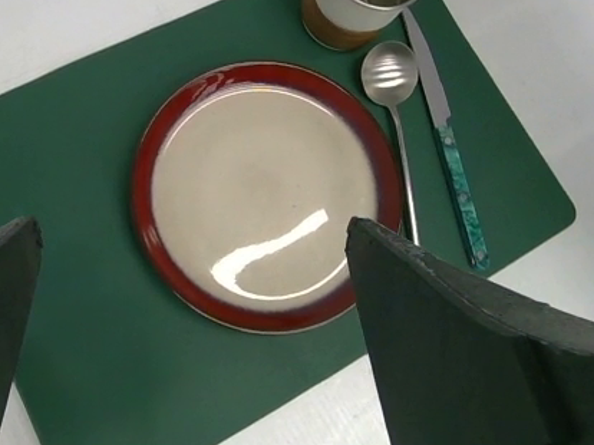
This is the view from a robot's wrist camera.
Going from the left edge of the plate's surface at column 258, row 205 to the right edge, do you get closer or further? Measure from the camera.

Further

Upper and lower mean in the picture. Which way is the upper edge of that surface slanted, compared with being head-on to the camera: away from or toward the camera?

Away from the camera

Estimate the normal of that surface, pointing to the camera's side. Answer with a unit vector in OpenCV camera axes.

(0.28, -0.13, -0.95)

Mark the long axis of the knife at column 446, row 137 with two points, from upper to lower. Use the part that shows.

column 410, row 9 and column 482, row 269

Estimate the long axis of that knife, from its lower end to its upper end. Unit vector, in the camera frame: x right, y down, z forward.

(-0.19, -0.98, 0.12)

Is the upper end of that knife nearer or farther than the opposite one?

Farther

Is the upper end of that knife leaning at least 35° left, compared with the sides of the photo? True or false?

False

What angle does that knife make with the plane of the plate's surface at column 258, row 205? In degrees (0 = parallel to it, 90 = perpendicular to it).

2°

